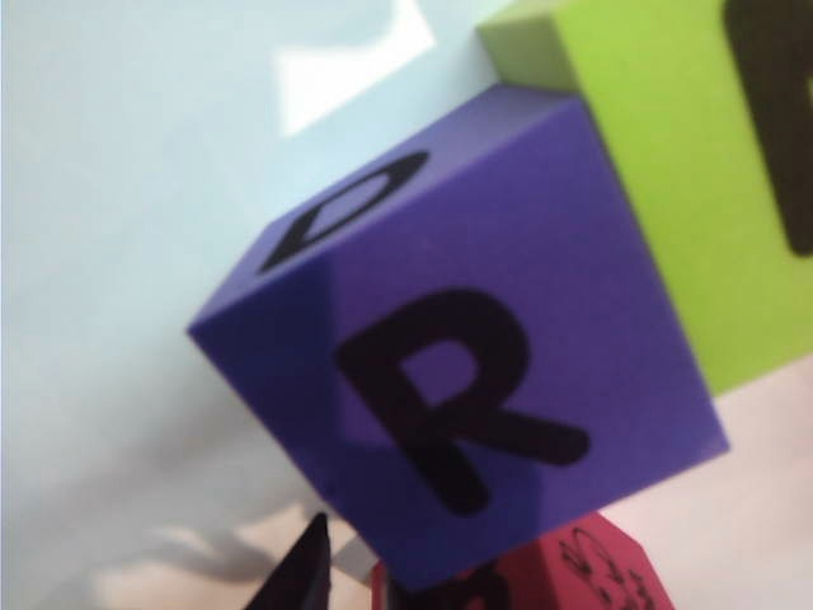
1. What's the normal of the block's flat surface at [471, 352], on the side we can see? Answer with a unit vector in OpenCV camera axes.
x=0.03, y=0.38, z=-0.92
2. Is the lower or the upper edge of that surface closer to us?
the upper edge
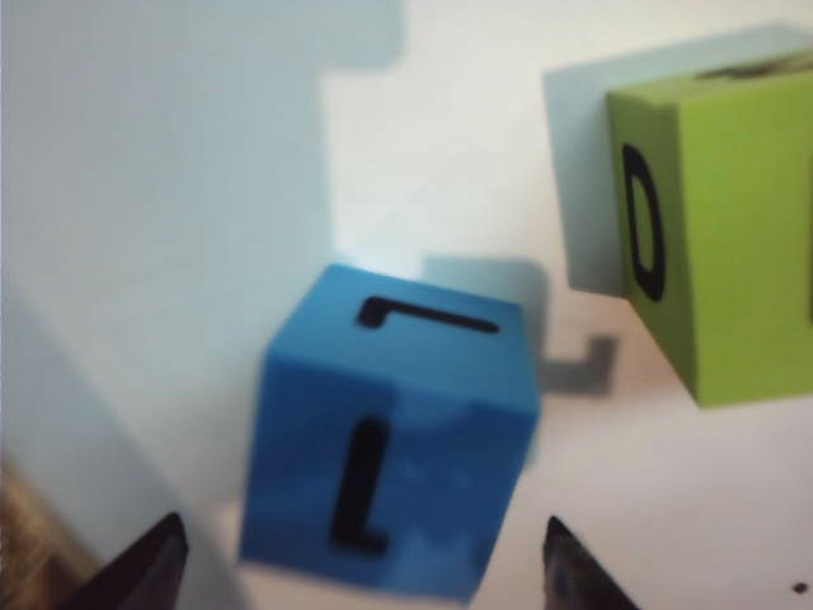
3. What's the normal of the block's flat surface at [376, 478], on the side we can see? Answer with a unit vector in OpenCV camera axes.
x=-0.13, y=0.33, z=-0.93
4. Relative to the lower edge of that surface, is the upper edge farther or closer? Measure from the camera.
closer
